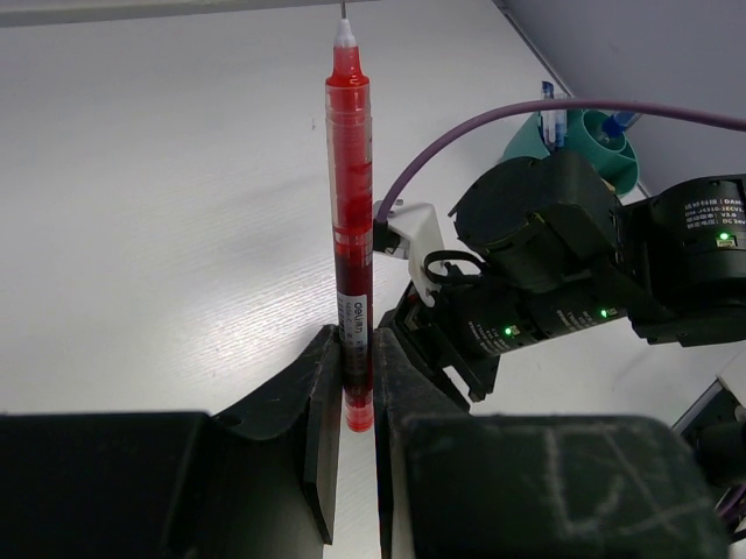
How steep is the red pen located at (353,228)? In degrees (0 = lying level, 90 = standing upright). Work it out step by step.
Ends: lower (359,431); upper (346,2)
Axis, upper to lower (right, down, forward): (0.00, 0.82, 0.57)
Up: (0.33, -0.42, -0.84)
Result: 56°
